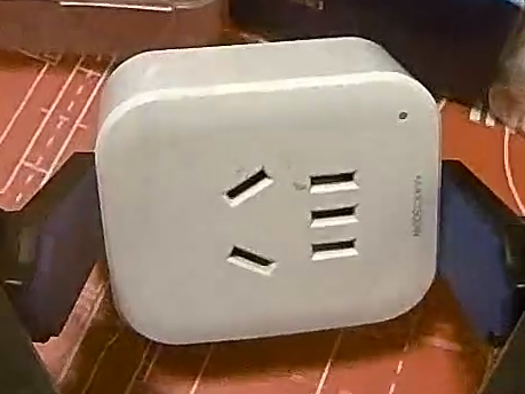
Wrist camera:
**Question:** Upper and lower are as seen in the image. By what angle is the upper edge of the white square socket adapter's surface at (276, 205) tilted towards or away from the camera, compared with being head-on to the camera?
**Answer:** 25° towards

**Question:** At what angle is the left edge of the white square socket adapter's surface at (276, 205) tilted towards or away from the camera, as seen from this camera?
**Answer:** 6° towards

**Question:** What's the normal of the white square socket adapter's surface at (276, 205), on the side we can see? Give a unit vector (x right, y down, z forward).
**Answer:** x=0.08, y=0.41, z=-0.91

